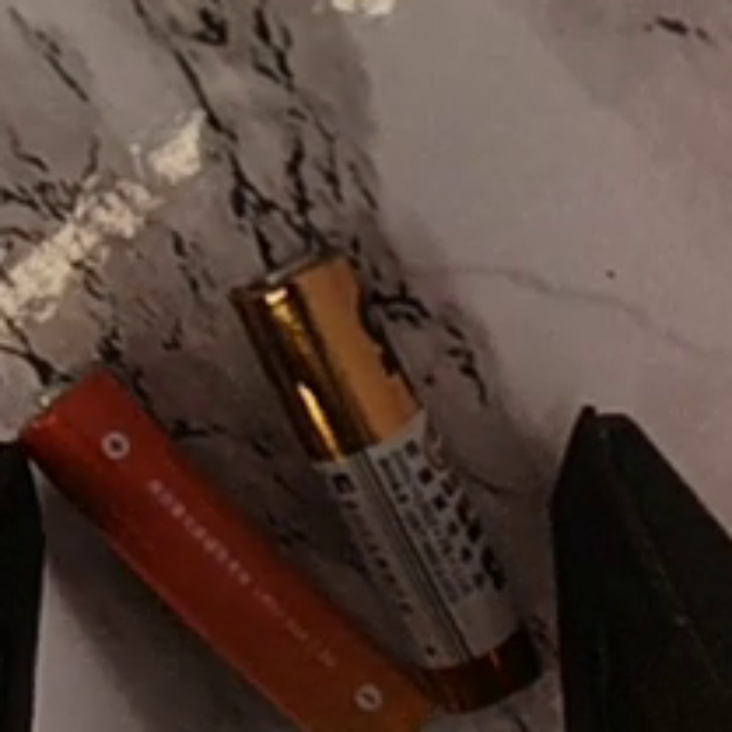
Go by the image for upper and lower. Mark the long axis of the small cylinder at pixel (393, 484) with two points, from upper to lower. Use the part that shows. (284, 271) and (507, 696)
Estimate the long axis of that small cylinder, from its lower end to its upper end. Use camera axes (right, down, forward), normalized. [-0.44, -0.87, -0.22]
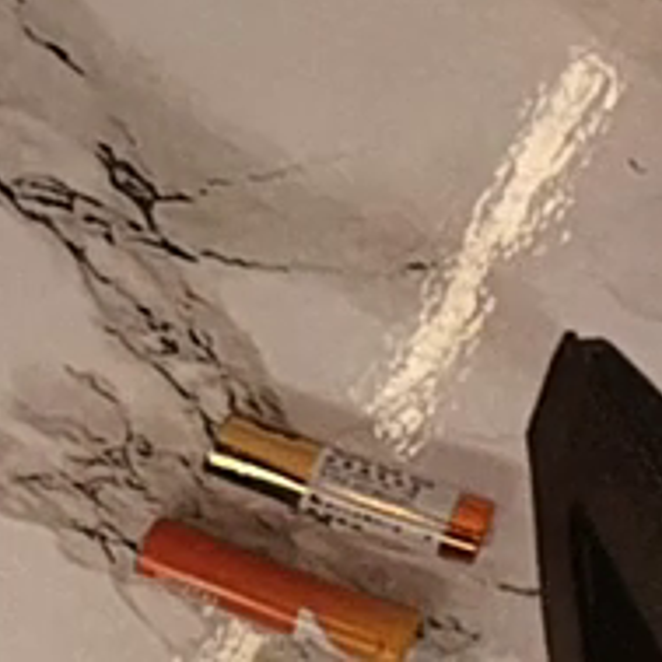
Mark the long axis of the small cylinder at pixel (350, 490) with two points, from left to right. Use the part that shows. (215, 440) and (487, 535)
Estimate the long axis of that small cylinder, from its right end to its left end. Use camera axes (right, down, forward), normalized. [-0.94, -0.34, 0.10]
